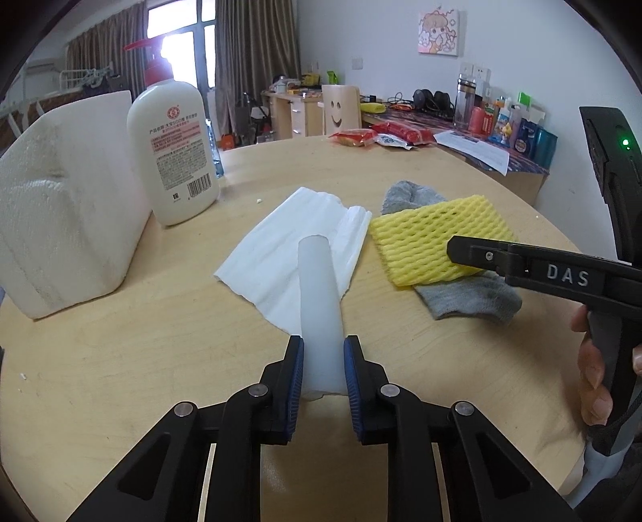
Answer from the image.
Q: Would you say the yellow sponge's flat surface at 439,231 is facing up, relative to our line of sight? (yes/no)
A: yes
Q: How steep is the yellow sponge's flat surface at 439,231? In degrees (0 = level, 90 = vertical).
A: 20 degrees
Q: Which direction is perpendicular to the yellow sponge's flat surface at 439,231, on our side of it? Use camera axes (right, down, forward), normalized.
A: x=-0.15, y=-0.49, z=-0.86
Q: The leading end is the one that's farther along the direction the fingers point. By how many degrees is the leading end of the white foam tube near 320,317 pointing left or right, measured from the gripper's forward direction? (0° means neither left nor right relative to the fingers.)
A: left by 4 degrees
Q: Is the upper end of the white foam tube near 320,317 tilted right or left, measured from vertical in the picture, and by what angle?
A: left by 3 degrees
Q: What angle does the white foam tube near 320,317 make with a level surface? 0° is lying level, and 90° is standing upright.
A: 5 degrees
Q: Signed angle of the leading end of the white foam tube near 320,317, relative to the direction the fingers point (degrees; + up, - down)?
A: 37
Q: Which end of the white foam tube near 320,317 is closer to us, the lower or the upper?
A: the lower end
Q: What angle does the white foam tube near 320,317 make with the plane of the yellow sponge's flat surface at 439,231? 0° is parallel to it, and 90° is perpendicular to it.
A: 12 degrees
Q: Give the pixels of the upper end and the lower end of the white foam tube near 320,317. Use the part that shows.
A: 316,235 and 325,399
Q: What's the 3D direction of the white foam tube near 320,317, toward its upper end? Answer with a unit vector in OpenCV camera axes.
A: x=-0.05, y=-0.74, z=0.67
